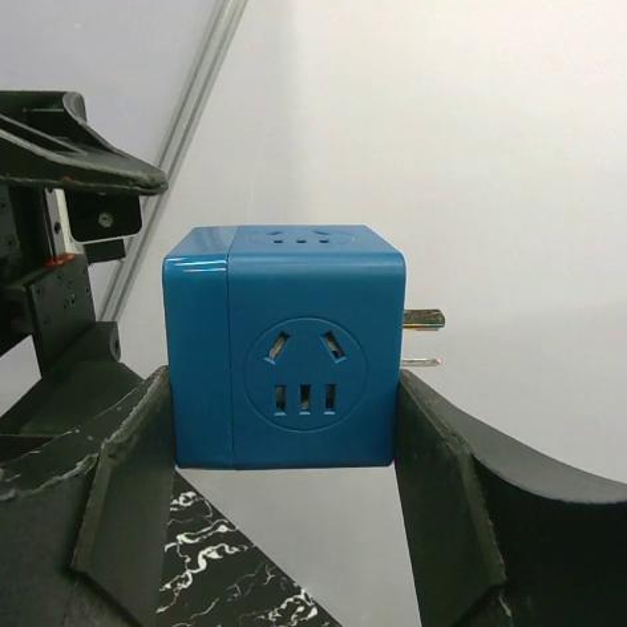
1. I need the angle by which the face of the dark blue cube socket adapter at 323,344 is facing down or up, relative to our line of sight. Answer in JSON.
{"direction": "down", "degrees": 19}
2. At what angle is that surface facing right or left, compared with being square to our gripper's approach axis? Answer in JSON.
{"direction": "right", "degrees": 2}
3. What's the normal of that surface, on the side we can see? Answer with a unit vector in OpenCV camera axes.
x=0.07, y=0.26, z=-0.96
